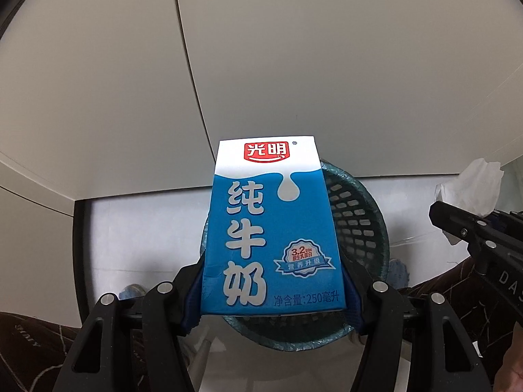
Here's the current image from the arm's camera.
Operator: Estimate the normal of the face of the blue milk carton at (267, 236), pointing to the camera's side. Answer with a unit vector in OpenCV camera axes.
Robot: [-0.08, -0.57, -0.82]
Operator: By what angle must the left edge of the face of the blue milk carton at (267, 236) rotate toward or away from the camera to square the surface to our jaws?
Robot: turn it toward the camera by 3 degrees
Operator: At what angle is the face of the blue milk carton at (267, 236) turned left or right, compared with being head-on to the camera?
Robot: left by 4 degrees
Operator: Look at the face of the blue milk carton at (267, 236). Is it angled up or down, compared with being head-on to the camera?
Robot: up
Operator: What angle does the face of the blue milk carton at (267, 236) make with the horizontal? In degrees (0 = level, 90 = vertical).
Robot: 24 degrees
